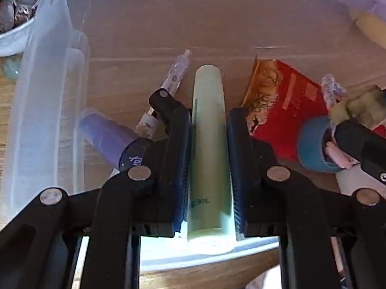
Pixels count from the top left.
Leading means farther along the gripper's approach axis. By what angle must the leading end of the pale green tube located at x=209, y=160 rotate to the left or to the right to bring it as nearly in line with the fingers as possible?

0°.

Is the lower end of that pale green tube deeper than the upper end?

Nope.

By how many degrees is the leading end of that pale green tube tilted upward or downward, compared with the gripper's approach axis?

16° up.

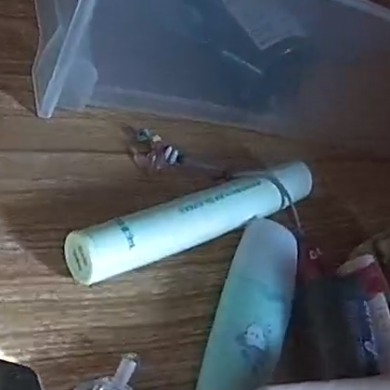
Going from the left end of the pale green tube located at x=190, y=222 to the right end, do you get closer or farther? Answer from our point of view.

Farther.

